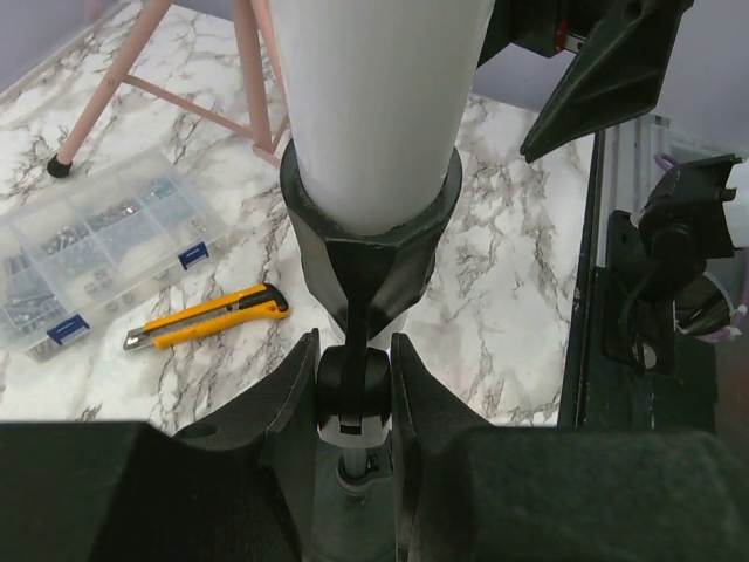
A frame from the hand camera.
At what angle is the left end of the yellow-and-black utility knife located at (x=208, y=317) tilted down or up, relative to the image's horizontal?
17° down.

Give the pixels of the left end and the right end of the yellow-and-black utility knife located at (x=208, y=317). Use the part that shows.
(x=122, y=344) and (x=285, y=294)

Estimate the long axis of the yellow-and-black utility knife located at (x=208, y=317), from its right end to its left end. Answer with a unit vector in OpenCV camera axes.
x=-0.92, y=0.29, z=-0.25

